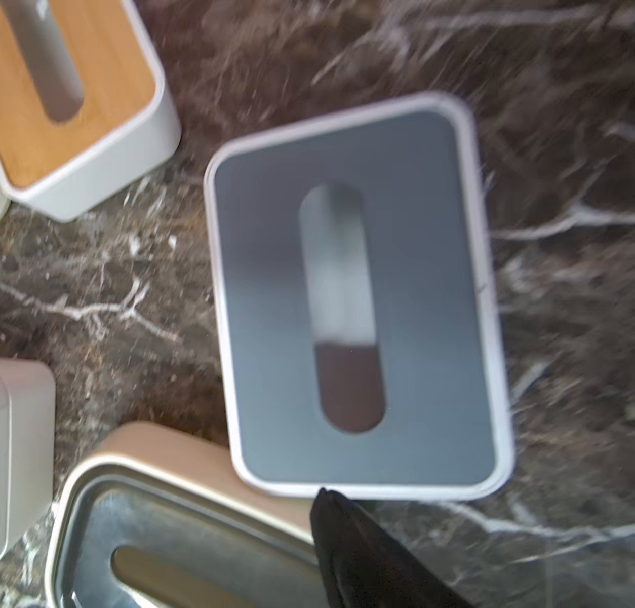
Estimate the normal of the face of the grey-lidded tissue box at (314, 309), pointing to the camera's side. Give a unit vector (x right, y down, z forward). (0.19, -0.04, -0.98)
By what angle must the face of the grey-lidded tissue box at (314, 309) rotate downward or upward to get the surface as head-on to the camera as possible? Turn it down by 1°.
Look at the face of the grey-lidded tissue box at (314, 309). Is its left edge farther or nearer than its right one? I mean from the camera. Nearer.
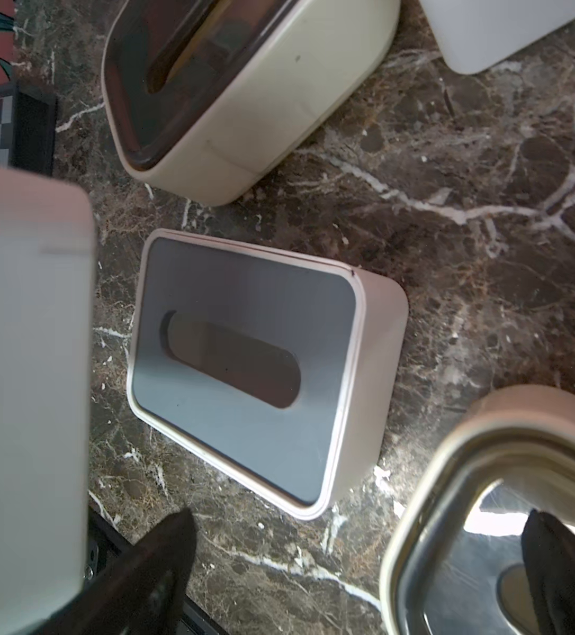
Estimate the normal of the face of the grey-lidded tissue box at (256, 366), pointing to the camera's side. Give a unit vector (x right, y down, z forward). (-0.64, 0.00, -0.77)
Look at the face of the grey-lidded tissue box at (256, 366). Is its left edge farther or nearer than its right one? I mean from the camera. Farther.
